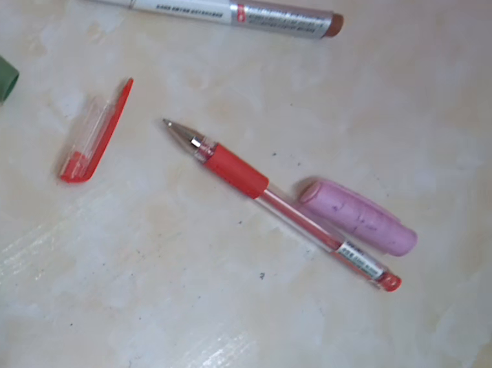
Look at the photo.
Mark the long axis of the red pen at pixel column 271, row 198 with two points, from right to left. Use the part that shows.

column 395, row 290 and column 163, row 119

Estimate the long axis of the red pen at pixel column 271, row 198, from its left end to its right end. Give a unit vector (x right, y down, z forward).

(0.73, 0.56, 0.40)

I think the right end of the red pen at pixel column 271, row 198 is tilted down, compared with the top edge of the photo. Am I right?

yes

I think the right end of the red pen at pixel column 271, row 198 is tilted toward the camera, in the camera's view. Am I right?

no

